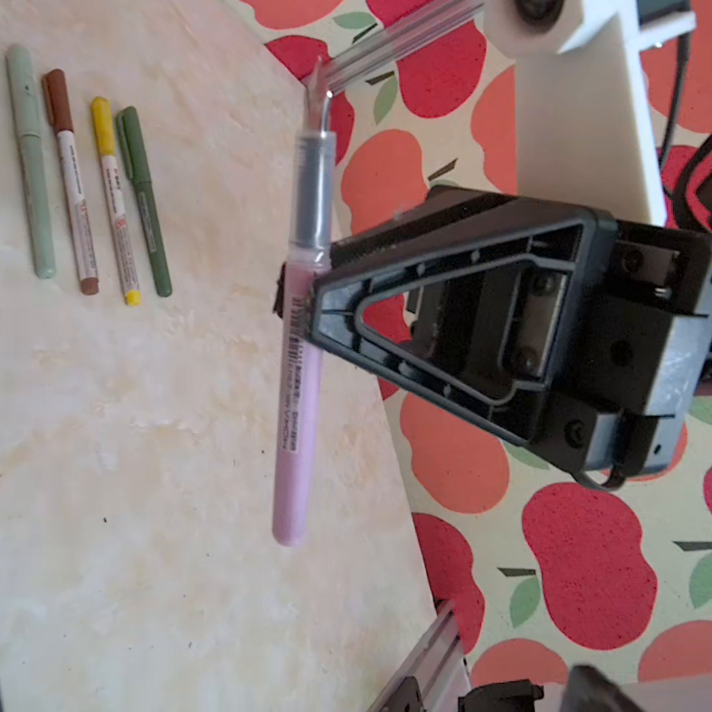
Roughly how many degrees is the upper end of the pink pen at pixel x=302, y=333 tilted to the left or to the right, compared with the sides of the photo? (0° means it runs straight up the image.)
3 degrees right
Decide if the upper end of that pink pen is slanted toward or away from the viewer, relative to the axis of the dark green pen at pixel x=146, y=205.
toward
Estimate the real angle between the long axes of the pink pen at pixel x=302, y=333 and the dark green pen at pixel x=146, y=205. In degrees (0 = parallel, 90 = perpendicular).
29 degrees
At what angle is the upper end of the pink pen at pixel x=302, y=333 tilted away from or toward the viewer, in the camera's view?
18 degrees toward
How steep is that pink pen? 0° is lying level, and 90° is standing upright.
27 degrees
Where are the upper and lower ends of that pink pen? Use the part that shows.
x=314, y=117 and x=289, y=545
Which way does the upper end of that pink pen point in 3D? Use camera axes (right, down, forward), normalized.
[0.09, -0.95, -0.30]
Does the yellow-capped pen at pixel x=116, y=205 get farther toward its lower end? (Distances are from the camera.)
no
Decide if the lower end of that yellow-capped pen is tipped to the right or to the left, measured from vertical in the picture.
right
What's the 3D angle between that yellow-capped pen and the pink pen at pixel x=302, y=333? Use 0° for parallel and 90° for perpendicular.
32 degrees
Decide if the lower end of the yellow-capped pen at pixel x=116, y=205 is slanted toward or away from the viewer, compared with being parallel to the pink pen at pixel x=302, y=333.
toward
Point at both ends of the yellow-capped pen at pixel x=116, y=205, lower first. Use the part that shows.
x=133, y=305 and x=99, y=97
